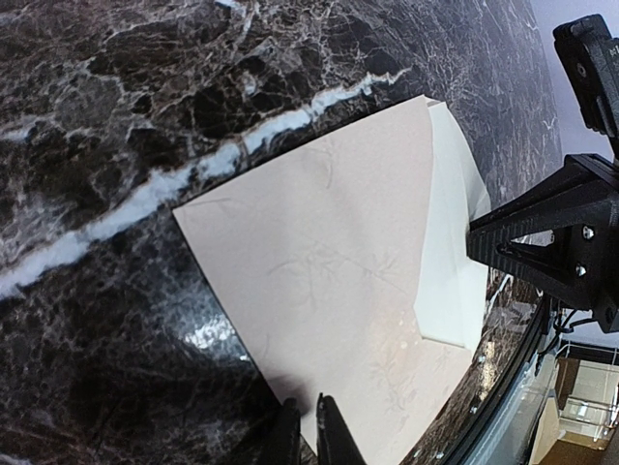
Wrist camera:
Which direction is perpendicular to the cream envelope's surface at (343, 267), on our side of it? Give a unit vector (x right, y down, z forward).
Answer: x=0.63, y=0.04, z=-0.78
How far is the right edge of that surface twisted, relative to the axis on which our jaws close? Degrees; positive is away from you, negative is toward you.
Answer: 38
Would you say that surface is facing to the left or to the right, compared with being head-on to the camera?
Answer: Right.
